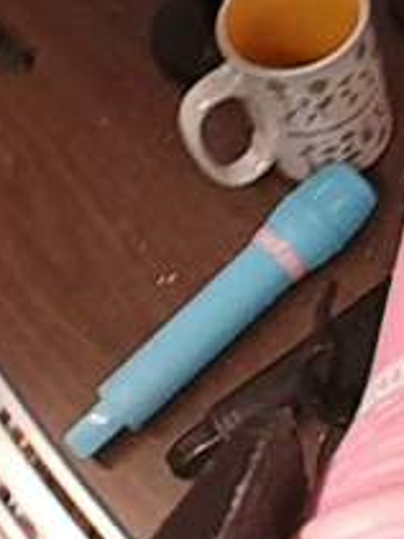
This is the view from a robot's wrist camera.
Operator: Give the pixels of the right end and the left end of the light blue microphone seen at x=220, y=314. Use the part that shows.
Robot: x=365, y=175 and x=73, y=451
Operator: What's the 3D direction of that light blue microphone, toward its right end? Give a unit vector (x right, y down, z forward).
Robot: (0.73, -0.68, 0.01)
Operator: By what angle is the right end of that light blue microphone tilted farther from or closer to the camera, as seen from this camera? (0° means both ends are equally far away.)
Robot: 1 deg closer to the camera
